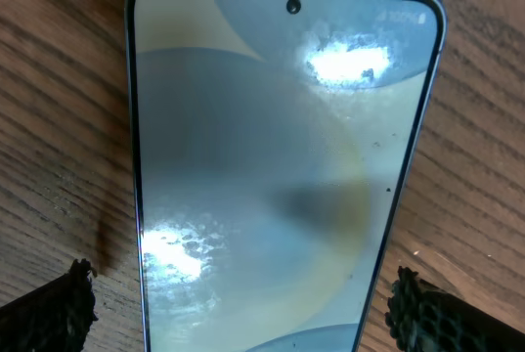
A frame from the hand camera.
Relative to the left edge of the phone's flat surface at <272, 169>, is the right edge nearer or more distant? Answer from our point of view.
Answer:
more distant
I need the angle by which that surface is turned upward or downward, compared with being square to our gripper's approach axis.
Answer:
up by 6 degrees
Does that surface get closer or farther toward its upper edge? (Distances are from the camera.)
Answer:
closer
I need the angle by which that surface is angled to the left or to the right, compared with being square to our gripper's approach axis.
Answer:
right by 4 degrees
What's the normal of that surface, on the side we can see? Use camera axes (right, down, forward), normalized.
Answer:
x=0.11, y=0.35, z=-0.93
